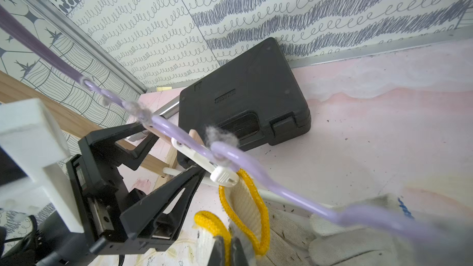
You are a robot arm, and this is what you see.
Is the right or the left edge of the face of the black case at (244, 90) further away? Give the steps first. Normal (right, down, forward): (-0.42, -0.50, -0.76)
Result: left
